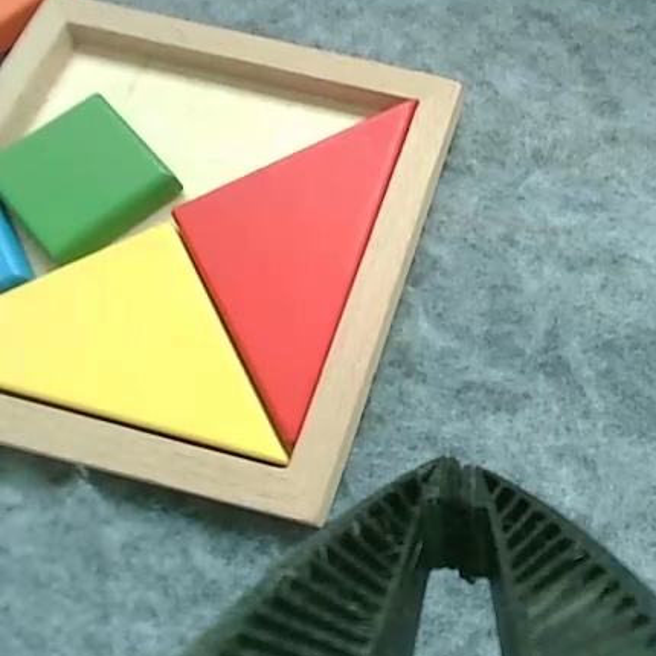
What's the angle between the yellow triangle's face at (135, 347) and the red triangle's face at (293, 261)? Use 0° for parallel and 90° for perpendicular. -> 2°.
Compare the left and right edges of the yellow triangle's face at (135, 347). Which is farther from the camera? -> The left edge.
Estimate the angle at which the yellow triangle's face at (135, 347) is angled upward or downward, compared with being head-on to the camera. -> Upward by 22°.
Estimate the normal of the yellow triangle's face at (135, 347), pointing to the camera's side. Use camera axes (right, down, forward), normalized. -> [-0.20, -0.36, -0.91]
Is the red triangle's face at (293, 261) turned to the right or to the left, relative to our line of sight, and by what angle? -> To the left by 14°.
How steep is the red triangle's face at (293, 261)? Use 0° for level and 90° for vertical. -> 2°.
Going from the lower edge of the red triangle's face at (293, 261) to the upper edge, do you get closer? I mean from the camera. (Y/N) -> N
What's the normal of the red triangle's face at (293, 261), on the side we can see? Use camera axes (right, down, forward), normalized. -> [-0.18, -0.38, -0.91]
